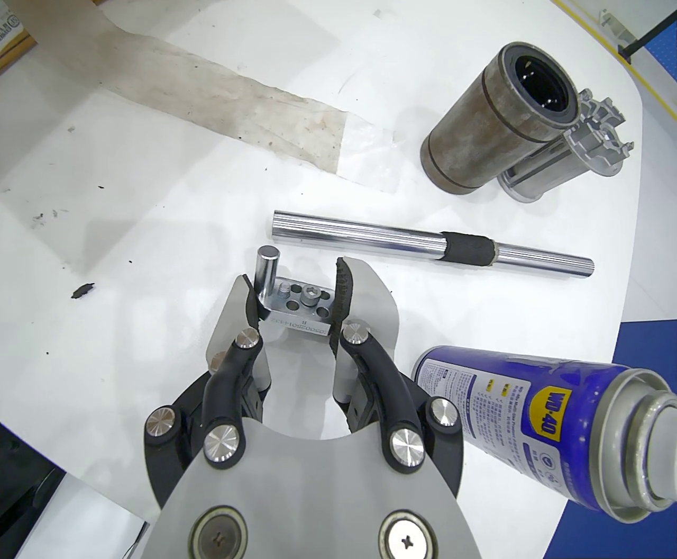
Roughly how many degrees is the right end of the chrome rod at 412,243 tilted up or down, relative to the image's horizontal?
8 degrees down.
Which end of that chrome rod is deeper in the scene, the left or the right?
Right.
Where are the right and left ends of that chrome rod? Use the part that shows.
594,269 and 271,226
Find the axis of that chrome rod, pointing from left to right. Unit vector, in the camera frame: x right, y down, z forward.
[0.98, 0.09, 0.17]
